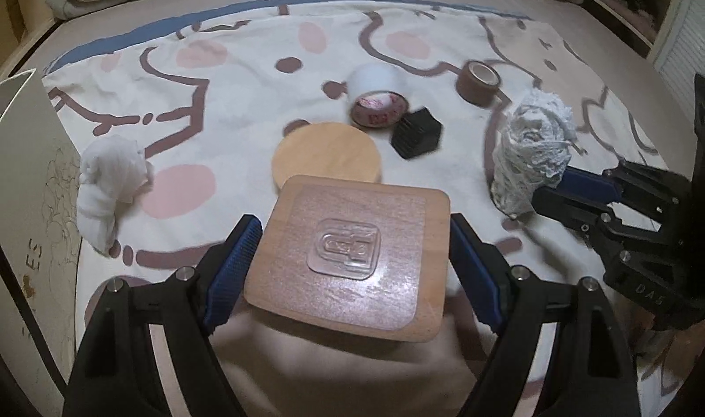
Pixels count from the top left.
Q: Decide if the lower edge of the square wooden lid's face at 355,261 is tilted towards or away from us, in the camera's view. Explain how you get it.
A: Normal (right, down, forward): x=-0.11, y=-0.47, z=-0.87
Result: towards
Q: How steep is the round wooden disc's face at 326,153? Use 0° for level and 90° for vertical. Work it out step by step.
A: Normal (right, down, forward): x=0.05, y=-0.47, z=-0.88
Up: x=0.07, y=-0.45, z=-0.89
Result: 2°
